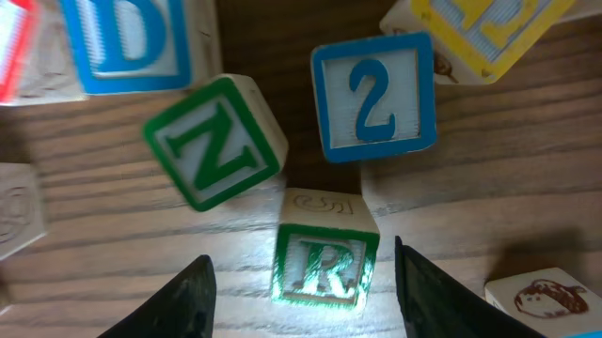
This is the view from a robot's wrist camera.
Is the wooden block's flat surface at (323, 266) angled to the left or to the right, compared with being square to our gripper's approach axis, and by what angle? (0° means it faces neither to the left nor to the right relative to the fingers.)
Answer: 0°
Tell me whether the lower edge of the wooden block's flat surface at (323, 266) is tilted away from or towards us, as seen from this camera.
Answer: Away from us
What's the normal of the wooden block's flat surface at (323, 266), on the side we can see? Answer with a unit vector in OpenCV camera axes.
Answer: x=0.00, y=0.26, z=-0.96
